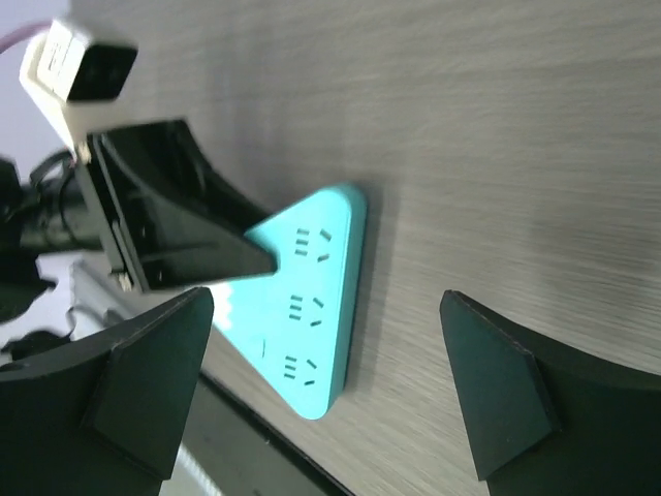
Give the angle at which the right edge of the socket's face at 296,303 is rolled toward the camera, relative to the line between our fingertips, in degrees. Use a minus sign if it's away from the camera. 15
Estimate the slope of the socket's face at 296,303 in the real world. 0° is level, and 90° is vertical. 30°
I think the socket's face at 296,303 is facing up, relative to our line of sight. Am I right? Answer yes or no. no
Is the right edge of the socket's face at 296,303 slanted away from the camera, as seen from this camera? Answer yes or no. no
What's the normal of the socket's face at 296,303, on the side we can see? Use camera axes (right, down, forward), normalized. [-0.26, 0.29, -0.92]
